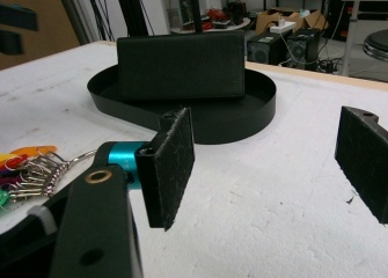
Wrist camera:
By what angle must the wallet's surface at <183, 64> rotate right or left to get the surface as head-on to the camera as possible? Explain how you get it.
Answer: Normal (right, down, forward): (-0.29, 0.08, -0.95)
Result: turn it 19° right
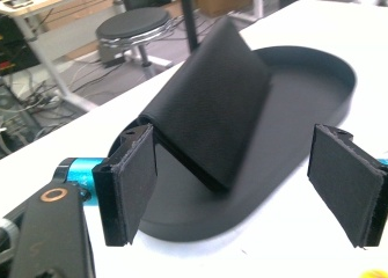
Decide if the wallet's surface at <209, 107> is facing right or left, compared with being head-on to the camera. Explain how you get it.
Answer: Normal (right, down, forward): (0.63, -0.24, -0.73)
Result: right
